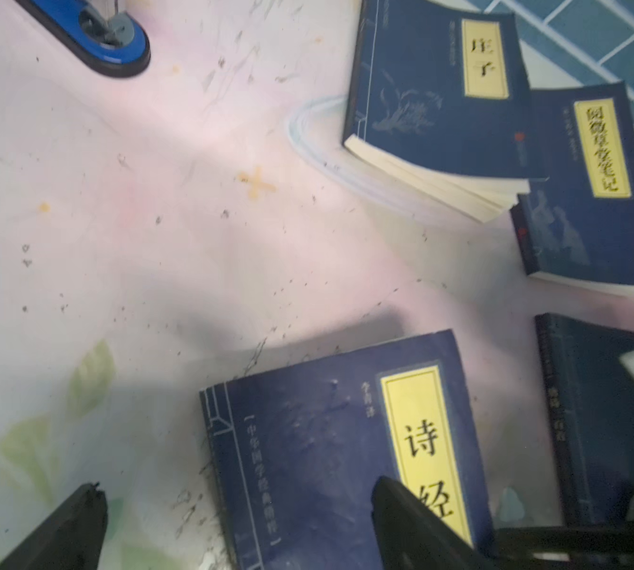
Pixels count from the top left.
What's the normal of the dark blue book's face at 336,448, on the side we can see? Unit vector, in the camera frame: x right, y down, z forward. [0.44, -0.24, -0.86]
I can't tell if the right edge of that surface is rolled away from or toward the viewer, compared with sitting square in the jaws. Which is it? Away
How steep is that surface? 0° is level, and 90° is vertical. 8 degrees
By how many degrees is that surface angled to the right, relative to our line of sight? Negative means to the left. 30
